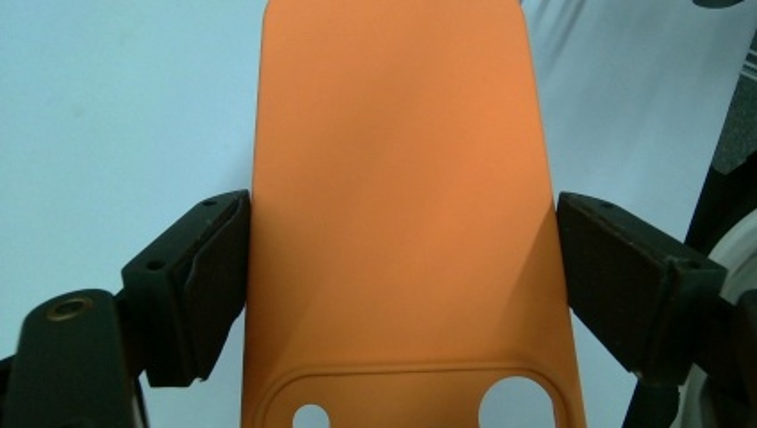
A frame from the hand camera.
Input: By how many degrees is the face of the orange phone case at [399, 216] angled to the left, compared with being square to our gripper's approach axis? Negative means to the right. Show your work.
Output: Normal (right, down, forward): [0.04, -0.23, -0.97]
Fingers: [0.00, -0.30, 0.95]
Result: -3
